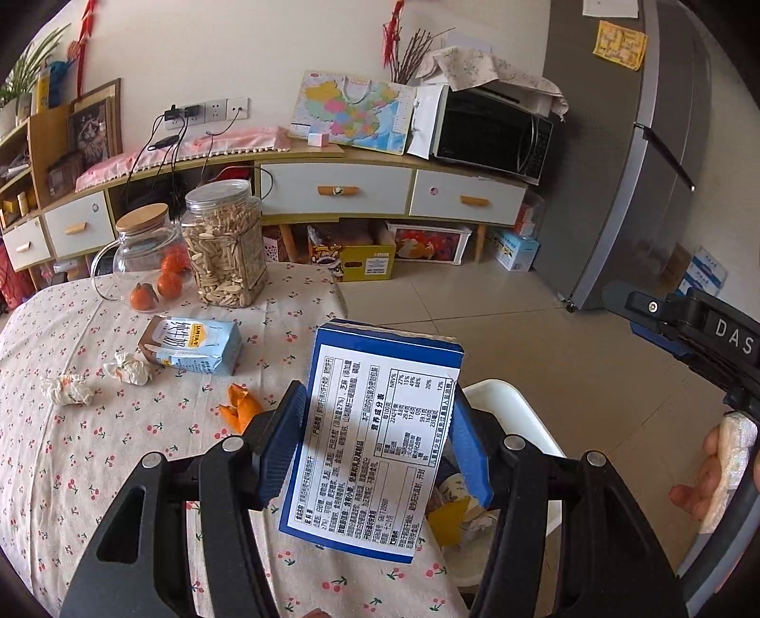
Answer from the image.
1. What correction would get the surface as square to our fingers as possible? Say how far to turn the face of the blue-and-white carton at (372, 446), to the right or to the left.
Turn it 6° right
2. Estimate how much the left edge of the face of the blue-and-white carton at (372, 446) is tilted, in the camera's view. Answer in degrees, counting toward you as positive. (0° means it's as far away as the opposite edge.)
-5
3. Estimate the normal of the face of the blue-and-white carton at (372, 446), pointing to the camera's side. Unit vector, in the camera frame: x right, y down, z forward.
(-0.06, -0.31, -0.95)
